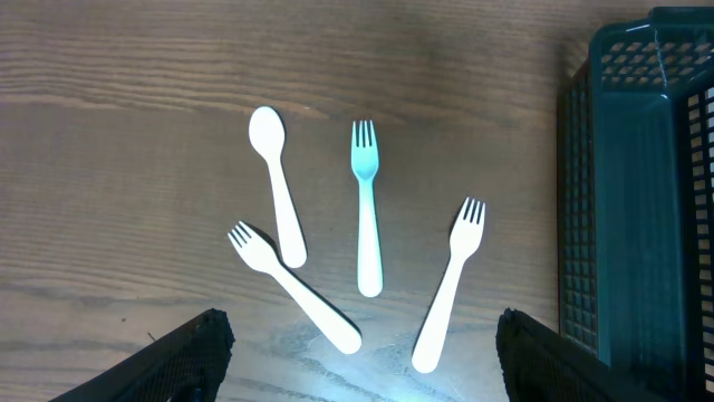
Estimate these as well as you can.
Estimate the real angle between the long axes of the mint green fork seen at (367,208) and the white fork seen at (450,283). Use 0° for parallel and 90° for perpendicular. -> 23 deg
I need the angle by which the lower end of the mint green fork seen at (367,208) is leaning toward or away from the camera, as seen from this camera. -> toward by 5 deg
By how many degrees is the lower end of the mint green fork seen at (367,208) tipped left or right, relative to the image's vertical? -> right by 3 deg
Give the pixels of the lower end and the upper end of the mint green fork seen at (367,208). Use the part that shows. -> (371,296) and (362,121)
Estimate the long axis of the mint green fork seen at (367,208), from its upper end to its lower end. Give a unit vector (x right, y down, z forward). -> [0.04, 0.99, -0.11]
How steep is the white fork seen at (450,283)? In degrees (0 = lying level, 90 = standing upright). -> 2 deg
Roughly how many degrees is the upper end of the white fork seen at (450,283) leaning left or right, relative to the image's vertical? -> right by 19 deg
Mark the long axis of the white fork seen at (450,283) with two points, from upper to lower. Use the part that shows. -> (479,200) and (419,371)
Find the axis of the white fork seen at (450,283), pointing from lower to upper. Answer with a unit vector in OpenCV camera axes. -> [0.35, -0.94, 0.06]
